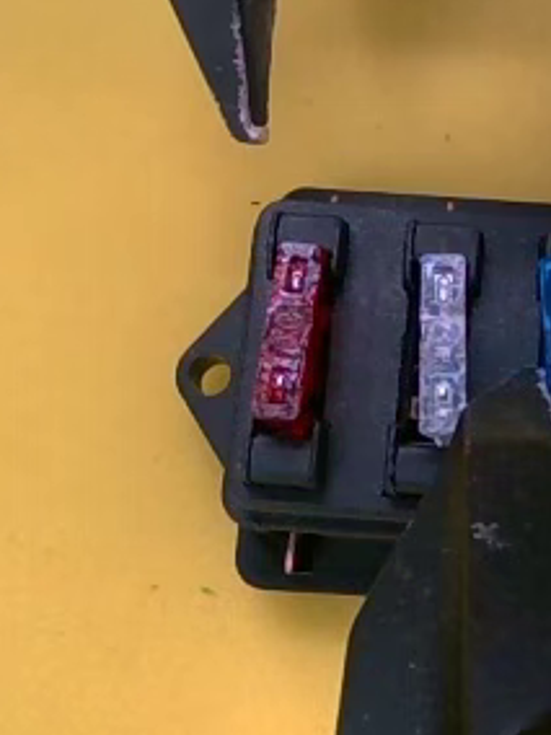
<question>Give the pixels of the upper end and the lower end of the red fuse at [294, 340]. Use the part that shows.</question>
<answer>[307, 244] and [280, 437]</answer>
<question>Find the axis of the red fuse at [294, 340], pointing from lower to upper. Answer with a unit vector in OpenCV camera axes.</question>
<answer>[0.13, -0.97, 0.22]</answer>
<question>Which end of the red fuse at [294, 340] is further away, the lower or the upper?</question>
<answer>upper</answer>
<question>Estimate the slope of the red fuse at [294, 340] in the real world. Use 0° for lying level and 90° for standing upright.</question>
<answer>1°</answer>
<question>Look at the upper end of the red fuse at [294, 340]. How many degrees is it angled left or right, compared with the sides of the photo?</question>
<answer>right by 8°</answer>
